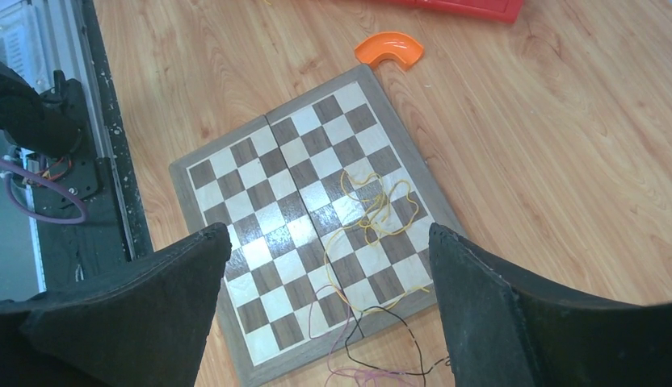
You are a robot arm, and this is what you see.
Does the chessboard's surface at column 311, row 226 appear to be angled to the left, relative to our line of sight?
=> yes
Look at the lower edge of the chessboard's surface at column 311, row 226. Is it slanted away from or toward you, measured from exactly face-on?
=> toward
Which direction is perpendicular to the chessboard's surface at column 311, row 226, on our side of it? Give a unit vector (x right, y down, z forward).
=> x=-0.18, y=-0.23, z=-0.96
